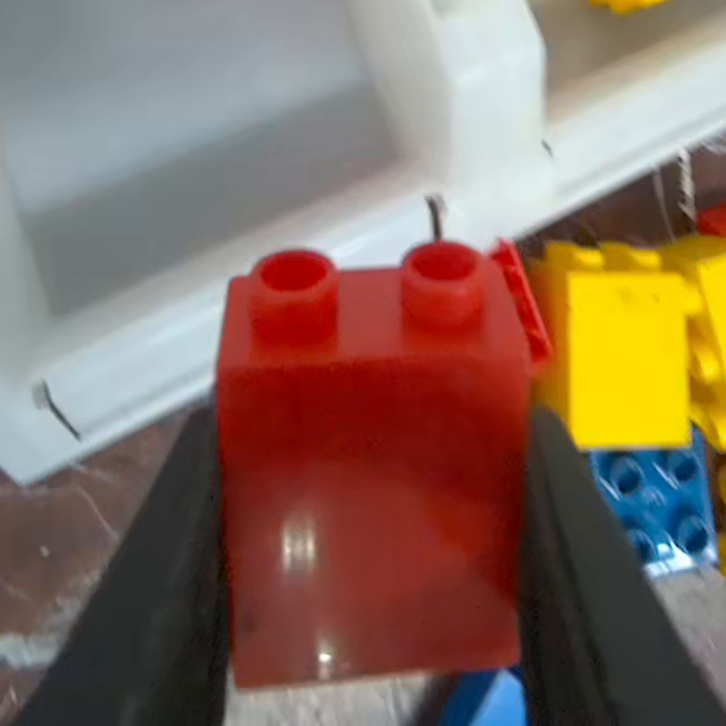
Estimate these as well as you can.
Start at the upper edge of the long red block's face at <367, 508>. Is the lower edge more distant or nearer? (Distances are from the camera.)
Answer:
more distant
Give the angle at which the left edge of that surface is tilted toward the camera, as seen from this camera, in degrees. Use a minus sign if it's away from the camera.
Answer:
3
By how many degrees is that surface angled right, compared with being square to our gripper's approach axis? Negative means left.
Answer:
3
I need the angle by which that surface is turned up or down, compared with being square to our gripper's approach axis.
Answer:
17° up
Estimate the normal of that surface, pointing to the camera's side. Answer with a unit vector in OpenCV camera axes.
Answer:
(0.04, 0.54, -0.84)
